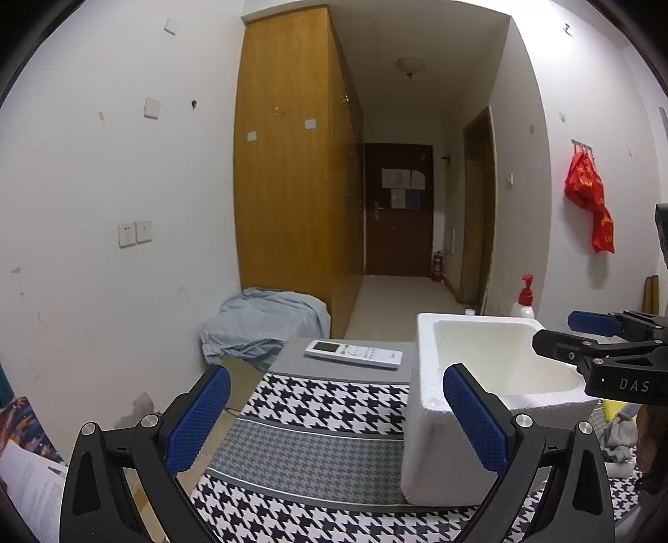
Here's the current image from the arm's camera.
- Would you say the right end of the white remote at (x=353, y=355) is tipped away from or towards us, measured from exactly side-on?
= towards
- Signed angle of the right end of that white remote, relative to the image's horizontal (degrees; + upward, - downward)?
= -9
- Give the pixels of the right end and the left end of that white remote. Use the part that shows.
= (x=401, y=361) and (x=305, y=347)
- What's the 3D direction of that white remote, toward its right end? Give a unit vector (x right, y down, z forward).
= [0.95, 0.07, -0.31]
